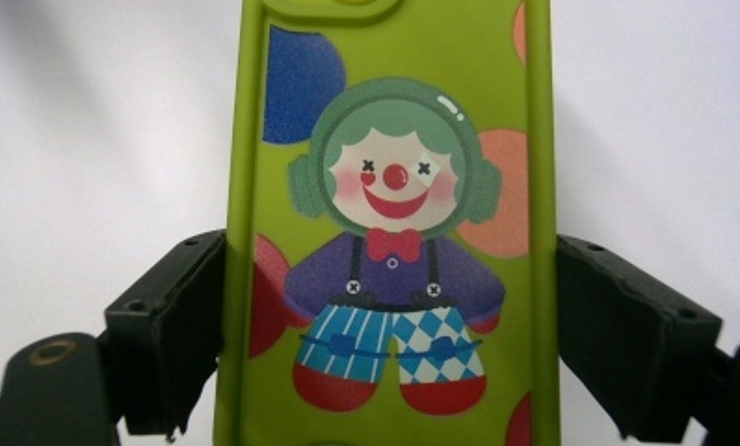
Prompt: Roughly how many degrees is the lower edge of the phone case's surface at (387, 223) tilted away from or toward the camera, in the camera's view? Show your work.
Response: Normal (right, down, forward): x=0.03, y=-0.09, z=-1.00
Result: 5 deg toward the camera

